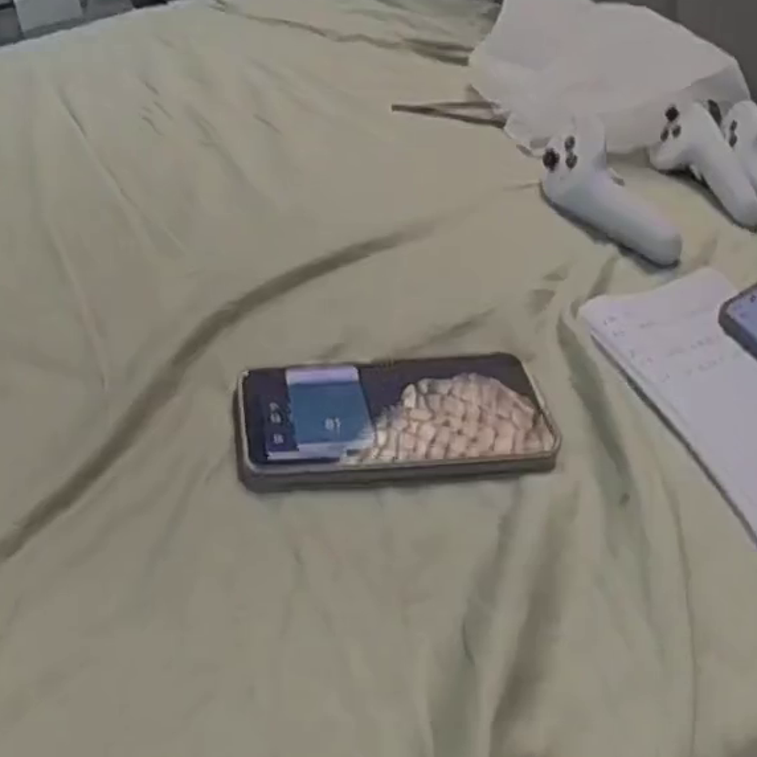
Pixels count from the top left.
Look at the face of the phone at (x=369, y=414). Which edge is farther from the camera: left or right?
Right.

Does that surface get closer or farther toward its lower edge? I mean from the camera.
Closer.

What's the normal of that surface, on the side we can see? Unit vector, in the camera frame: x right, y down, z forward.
[0.11, -0.78, -0.61]

